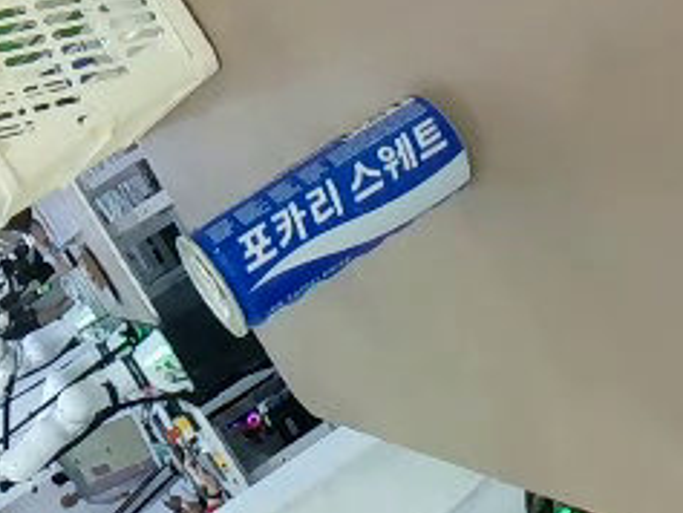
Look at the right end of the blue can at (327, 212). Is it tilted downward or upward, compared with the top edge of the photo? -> Upward.
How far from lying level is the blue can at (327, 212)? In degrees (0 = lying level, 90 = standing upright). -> 88 deg.
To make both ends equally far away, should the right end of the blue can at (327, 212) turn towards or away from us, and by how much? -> Turn it 18 deg towards us.
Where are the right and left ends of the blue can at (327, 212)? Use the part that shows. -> (453, 128) and (202, 296)
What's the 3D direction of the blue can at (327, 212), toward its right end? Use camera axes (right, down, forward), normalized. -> x=0.79, y=-0.55, z=0.28
